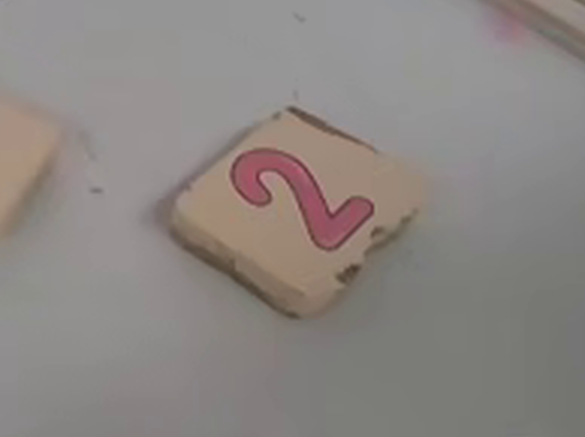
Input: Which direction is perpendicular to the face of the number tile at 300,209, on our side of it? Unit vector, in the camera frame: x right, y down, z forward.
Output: (0.28, -0.69, -0.67)
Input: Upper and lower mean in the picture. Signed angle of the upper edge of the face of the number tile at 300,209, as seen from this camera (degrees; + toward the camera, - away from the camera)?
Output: -46
